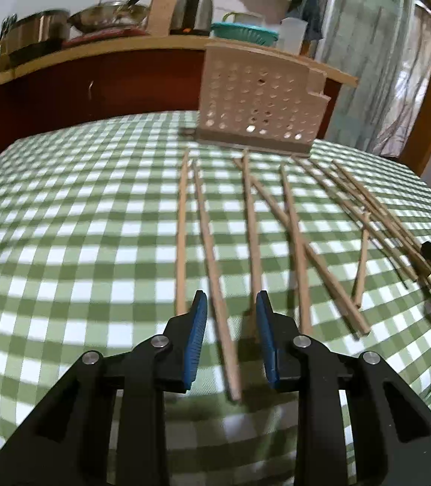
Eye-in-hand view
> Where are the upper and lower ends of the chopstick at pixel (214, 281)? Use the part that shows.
(194, 159) and (239, 400)
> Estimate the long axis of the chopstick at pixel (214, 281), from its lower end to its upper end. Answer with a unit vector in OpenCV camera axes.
(-0.15, -0.72, 0.68)
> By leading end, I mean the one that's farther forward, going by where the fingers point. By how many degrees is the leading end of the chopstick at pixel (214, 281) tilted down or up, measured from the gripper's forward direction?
31 degrees up.
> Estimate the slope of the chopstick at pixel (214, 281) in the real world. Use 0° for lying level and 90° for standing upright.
0 degrees.
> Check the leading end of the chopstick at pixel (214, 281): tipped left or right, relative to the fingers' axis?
Left.
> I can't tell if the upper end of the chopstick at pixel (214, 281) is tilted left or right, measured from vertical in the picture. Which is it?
Left.
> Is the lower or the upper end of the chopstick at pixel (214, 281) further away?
Upper.
